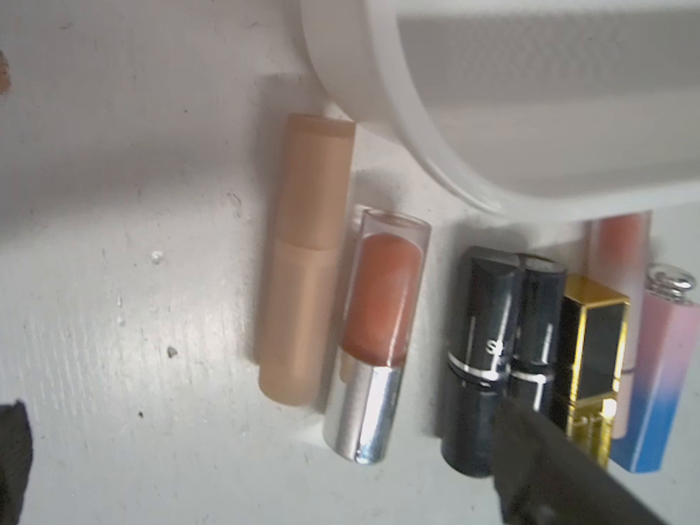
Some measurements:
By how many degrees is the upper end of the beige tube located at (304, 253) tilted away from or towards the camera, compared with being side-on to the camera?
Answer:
Towards by 21°.
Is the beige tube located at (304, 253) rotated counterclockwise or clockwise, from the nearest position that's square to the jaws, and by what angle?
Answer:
Clockwise by 7°.
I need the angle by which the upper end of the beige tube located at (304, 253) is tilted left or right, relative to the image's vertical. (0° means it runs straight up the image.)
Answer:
Right by 8°.
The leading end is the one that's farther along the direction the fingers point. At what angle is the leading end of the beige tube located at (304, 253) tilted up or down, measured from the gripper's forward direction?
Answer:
Up by 72°.
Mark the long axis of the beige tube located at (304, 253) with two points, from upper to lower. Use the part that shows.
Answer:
(322, 117) and (284, 403)
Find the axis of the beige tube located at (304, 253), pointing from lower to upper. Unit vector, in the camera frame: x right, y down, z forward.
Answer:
(0.17, -0.92, -0.34)
